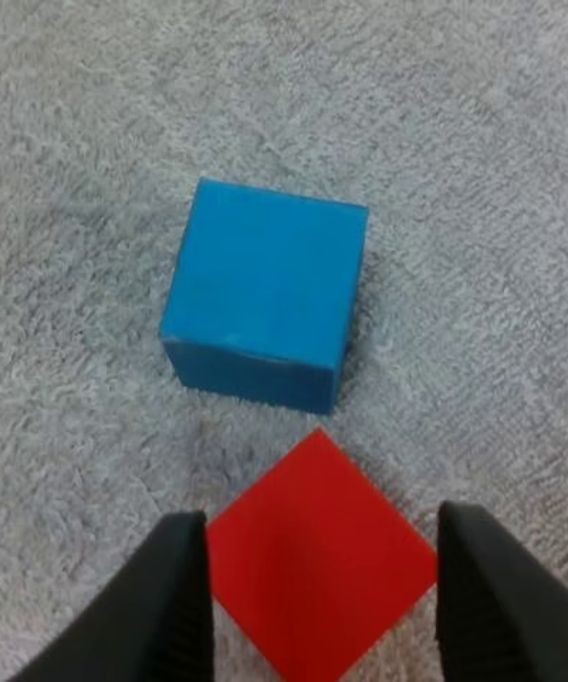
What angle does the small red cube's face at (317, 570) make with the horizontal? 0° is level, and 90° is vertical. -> 6 deg
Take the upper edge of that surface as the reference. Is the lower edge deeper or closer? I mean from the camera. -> closer
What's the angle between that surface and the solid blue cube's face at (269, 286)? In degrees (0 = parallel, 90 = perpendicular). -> 6 deg
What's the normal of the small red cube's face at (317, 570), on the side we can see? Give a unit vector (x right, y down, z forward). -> (-0.07, -0.39, -0.92)
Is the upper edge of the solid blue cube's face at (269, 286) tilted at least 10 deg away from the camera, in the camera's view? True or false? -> true
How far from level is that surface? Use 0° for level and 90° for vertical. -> 0 deg
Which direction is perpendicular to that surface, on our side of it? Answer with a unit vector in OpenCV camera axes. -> (-0.01, -0.30, -0.95)
